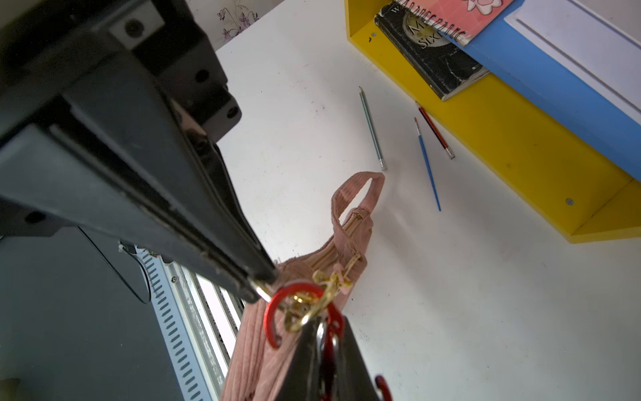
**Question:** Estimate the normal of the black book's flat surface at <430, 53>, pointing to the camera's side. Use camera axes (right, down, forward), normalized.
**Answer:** [-0.20, -0.25, -0.95]

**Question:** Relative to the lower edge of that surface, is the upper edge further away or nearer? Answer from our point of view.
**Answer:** further away

